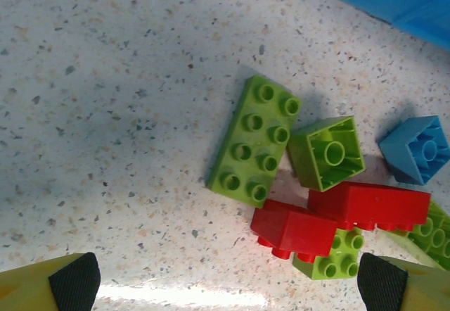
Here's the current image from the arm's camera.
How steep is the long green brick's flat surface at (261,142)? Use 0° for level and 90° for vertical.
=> 1°
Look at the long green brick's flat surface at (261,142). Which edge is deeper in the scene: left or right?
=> The right edge
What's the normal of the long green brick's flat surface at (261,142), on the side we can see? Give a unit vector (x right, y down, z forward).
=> (0.32, 0.05, -0.95)
